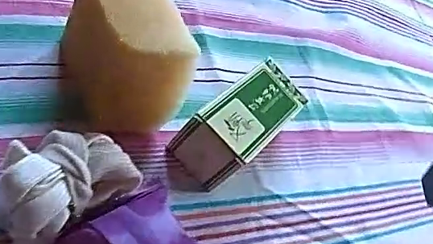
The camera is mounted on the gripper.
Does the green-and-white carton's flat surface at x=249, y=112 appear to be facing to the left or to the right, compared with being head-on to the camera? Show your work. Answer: Normal (right, down, forward): x=0.51, y=-0.51, z=-0.69
Result: right
